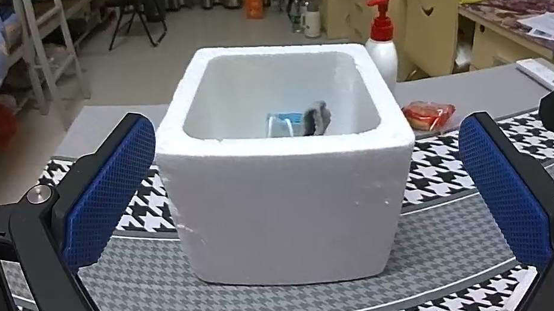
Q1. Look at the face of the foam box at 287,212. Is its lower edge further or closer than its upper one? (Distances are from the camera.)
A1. further

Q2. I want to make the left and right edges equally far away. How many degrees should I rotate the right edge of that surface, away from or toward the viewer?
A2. turn it 2 deg toward the viewer

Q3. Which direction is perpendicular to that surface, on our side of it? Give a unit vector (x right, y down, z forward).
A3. [0.00, 0.62, -0.78]

